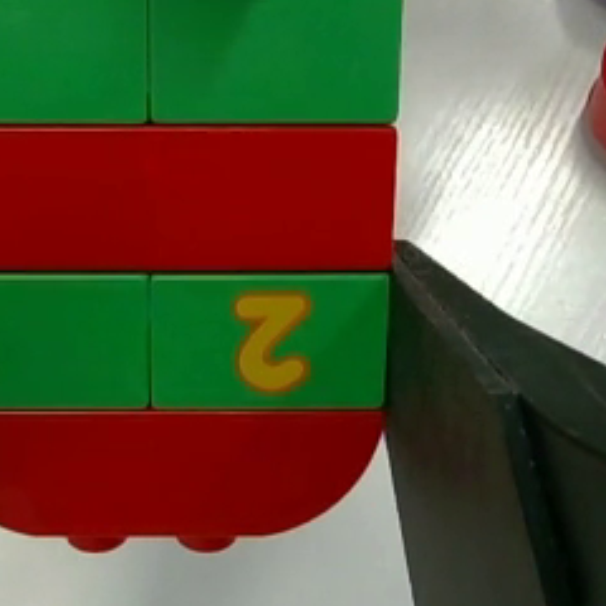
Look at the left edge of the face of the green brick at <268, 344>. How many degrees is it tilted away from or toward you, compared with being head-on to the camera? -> 7 degrees toward
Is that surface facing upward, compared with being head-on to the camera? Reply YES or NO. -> NO
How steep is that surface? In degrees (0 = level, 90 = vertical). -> 32 degrees
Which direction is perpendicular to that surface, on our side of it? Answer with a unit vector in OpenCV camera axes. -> (0.15, 0.37, -0.92)
